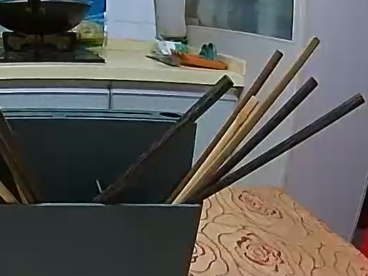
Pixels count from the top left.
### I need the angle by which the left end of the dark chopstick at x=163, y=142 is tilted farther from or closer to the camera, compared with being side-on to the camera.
21° farther

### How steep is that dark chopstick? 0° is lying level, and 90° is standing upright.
52°

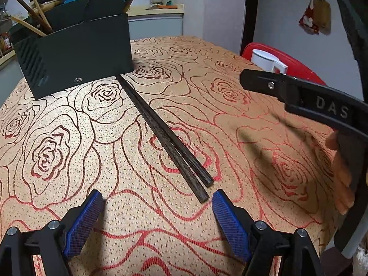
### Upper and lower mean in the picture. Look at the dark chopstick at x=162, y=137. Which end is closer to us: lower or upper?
lower

